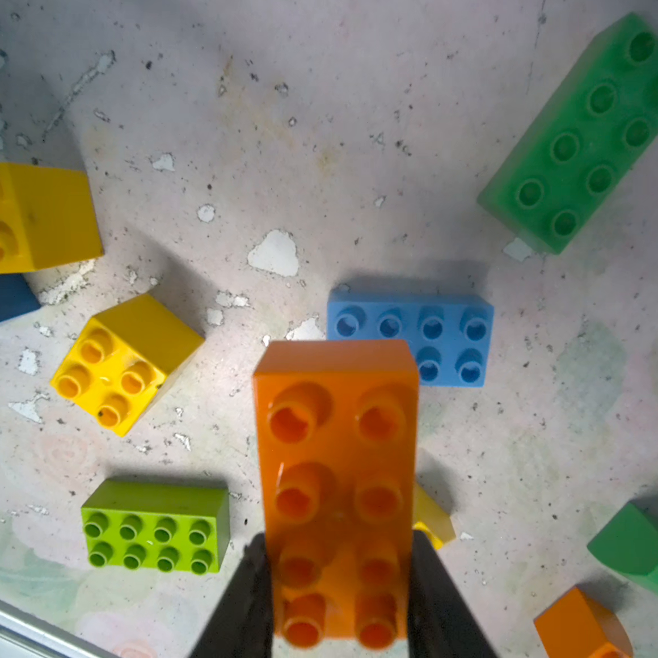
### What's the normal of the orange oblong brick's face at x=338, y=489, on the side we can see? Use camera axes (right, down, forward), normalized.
[0.01, 0.25, -0.97]

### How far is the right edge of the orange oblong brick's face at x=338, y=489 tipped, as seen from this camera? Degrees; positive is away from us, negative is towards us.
2

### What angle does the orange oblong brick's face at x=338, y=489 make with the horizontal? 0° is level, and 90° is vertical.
4°

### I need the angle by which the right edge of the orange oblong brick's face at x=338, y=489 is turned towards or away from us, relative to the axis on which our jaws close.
away from us by 1°

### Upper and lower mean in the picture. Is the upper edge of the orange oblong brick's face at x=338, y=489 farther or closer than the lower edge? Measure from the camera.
closer

